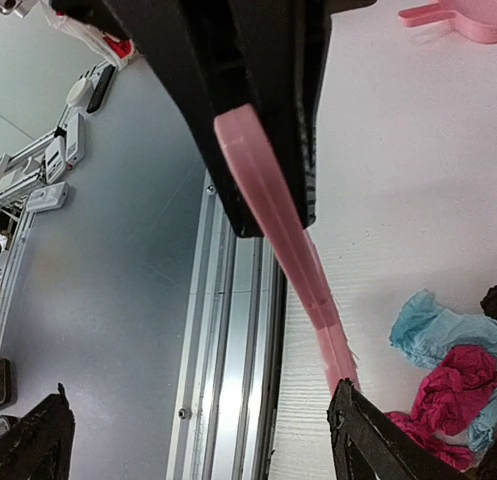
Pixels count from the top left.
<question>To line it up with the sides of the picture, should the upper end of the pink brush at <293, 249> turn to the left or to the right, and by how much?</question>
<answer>Turn it to the right by 25 degrees.</answer>
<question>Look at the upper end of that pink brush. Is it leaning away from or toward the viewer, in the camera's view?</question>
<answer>Toward the viewer.</answer>
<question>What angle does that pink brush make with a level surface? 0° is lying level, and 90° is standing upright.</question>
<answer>72 degrees.</answer>
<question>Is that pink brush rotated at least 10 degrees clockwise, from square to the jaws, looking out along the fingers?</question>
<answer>No.</answer>
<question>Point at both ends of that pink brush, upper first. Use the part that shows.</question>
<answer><225, 112> and <352, 391></answer>
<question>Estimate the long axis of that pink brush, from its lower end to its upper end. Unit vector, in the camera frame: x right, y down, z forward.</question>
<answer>[-0.38, -0.65, -0.66]</answer>
